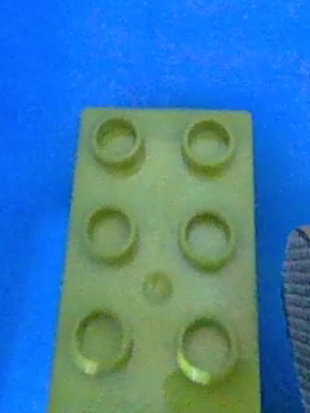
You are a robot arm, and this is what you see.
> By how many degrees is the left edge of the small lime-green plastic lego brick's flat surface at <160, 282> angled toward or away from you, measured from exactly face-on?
Away from me by 2°
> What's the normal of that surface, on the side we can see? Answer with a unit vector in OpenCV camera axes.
(-0.05, -0.23, -0.97)
